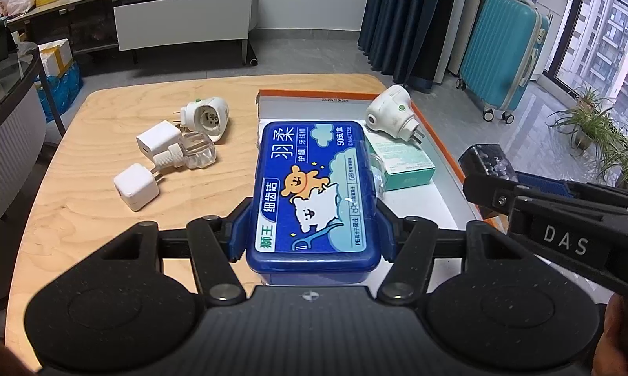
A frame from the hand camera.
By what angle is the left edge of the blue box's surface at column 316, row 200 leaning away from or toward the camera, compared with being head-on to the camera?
0°.
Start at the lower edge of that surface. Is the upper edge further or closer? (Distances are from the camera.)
Further.
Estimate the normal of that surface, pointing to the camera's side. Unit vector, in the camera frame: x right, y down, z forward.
x=0.00, y=-0.55, z=-0.83
